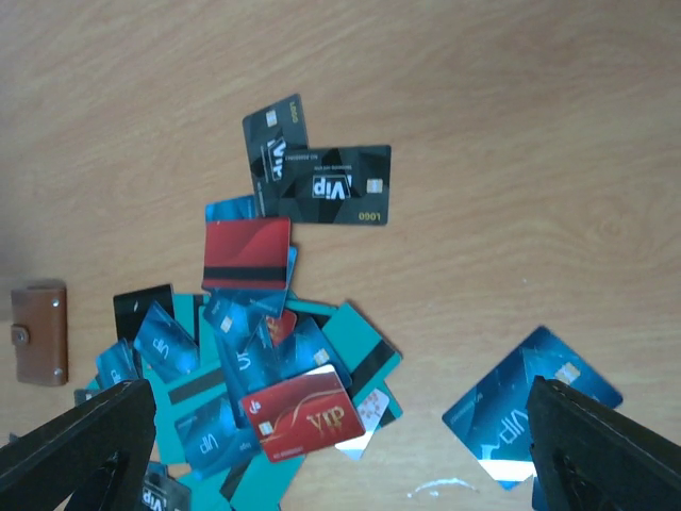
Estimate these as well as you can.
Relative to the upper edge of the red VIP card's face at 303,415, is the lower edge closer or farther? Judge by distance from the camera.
farther

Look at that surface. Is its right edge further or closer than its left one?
closer

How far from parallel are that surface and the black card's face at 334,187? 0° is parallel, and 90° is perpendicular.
7 deg

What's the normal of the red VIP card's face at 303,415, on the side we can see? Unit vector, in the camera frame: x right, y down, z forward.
x=-0.37, y=0.09, z=-0.92

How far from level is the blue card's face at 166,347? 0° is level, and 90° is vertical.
2 deg

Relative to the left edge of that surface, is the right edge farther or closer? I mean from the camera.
closer

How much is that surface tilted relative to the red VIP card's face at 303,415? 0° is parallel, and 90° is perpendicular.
9 deg

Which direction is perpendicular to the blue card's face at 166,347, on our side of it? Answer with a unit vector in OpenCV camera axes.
x=-0.48, y=0.00, z=-0.87

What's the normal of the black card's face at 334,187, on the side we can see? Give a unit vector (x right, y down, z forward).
x=-0.44, y=0.00, z=-0.90

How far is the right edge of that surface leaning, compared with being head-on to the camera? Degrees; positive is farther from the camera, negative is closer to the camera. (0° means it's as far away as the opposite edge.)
-28

